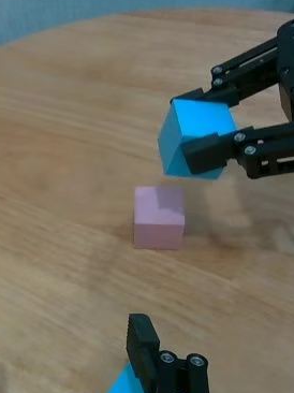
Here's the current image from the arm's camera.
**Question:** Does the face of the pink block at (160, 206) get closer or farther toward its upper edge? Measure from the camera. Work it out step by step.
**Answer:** Normal (right, down, forward): (0.05, -0.62, -0.78)
Result: Farther

